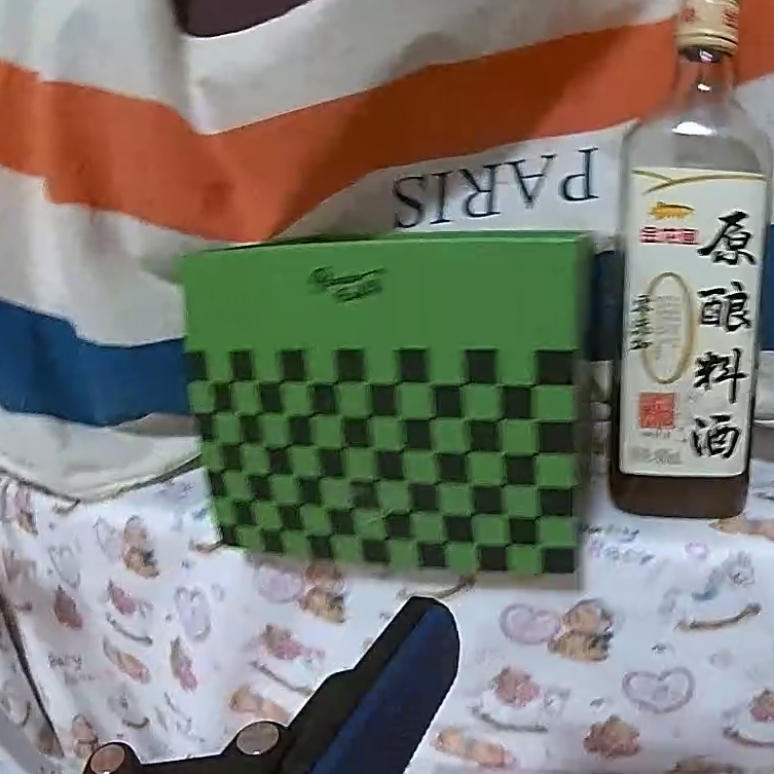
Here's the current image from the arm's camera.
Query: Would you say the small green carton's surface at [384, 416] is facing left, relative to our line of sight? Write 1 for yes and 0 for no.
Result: 1
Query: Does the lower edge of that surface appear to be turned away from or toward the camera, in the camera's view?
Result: Away
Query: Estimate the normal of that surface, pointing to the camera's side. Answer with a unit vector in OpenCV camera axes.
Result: [-0.35, 0.27, -0.90]
